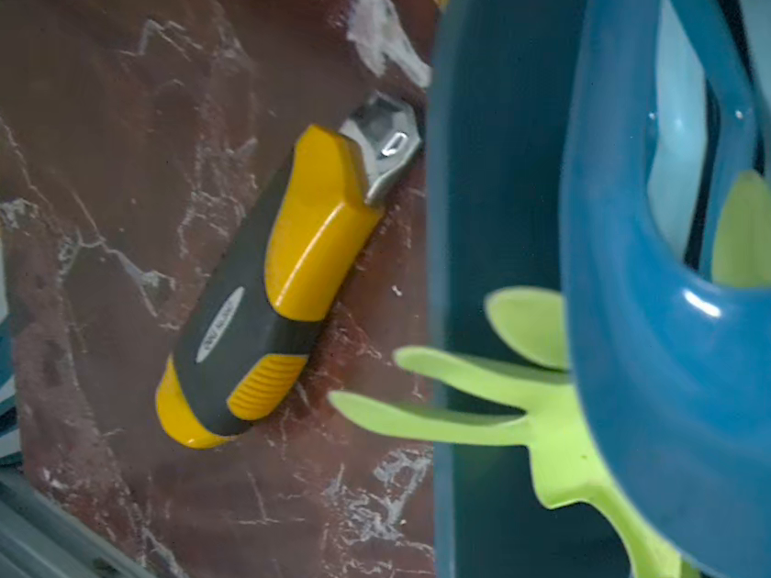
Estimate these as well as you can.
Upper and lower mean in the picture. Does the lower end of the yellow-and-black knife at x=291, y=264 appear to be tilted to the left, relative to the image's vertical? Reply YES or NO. YES
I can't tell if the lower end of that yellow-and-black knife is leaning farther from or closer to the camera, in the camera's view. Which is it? farther from the camera
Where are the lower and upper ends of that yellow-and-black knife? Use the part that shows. x=193, y=448 and x=386, y=87
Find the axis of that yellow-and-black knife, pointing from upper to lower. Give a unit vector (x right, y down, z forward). (-0.45, 0.76, 0.47)
